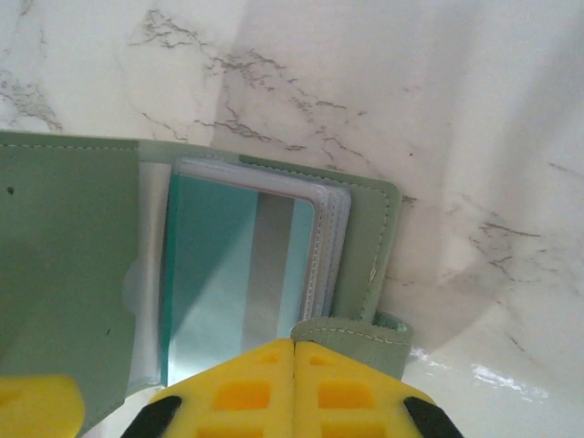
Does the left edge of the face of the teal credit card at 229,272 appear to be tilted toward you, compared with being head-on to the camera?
no
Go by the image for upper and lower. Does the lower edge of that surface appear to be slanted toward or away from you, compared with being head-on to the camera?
away
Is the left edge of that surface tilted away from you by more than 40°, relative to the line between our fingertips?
no
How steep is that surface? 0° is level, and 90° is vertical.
5°
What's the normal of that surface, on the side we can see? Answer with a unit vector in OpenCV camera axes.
[-0.37, 0.16, -0.91]
